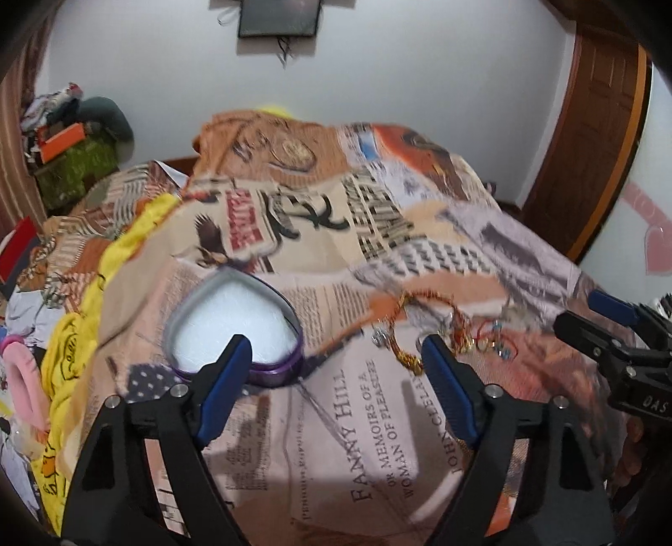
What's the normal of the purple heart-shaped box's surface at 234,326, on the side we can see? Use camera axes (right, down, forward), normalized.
x=0.05, y=-0.73, z=-0.69

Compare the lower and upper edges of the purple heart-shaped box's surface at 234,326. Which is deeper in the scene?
Upper

